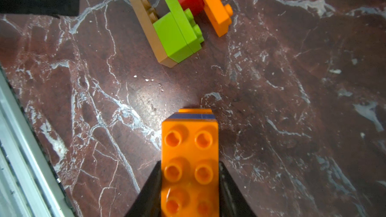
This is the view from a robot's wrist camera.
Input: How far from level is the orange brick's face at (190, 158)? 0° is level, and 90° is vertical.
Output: 10 degrees
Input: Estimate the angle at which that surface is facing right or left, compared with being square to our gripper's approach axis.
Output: left by 4 degrees
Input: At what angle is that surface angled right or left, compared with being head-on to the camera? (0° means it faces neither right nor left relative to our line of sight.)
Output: left by 3 degrees
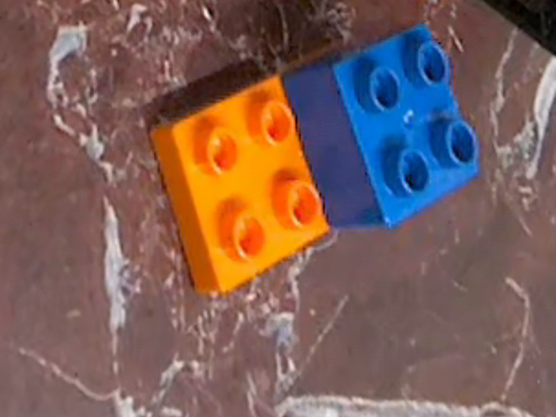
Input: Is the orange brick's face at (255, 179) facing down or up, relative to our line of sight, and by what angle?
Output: up by 5 degrees
